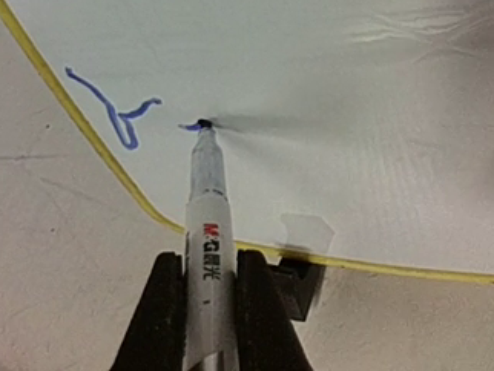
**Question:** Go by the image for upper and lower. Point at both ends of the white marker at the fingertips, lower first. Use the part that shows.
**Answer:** column 213, row 370 and column 206, row 121

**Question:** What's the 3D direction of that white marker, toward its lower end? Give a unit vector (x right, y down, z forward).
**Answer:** (0.08, 0.64, -0.76)

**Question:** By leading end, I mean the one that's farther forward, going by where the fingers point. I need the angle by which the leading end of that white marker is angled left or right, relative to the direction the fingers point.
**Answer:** left by 1°

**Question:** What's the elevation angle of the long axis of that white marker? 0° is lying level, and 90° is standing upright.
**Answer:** 32°

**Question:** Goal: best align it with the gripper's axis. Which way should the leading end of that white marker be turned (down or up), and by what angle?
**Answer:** turn it up by 6°

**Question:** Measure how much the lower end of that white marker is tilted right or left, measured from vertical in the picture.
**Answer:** right by 2°

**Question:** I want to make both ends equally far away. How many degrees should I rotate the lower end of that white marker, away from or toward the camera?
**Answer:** turn it away from the camera by 47°

